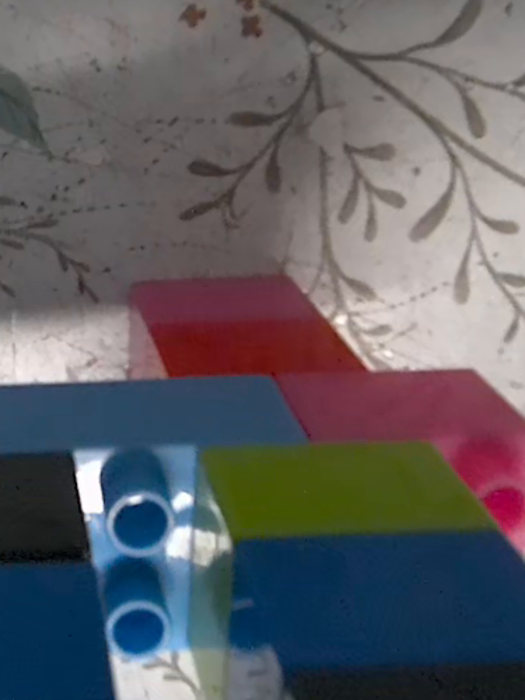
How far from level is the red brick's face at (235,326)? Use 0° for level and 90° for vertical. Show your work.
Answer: Normal (right, down, forward): [0.05, -0.90, -0.42]
Up: [0.30, 0.41, -0.86]
Result: 89°.
